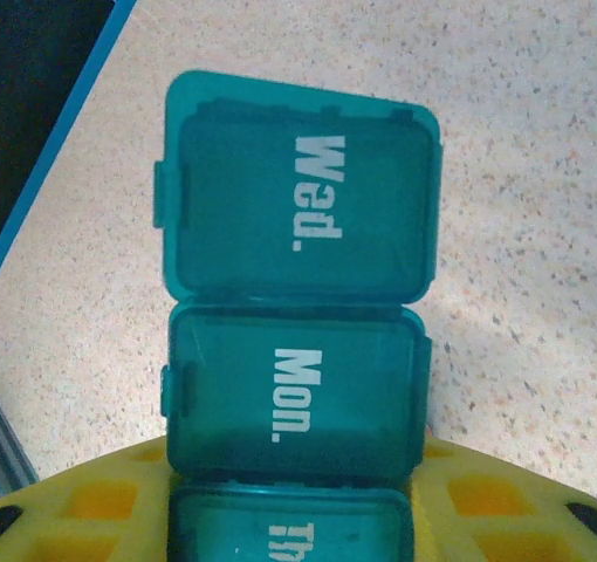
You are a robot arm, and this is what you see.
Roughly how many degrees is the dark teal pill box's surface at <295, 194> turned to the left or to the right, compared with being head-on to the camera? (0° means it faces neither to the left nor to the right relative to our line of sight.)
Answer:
0 degrees.
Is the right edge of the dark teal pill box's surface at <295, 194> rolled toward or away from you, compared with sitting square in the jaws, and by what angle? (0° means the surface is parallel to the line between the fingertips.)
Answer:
Toward me by 1 degree.
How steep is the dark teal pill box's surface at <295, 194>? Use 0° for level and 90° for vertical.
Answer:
40 degrees.
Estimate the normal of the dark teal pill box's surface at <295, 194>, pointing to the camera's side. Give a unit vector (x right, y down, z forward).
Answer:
[0.01, 0.07, -1.00]
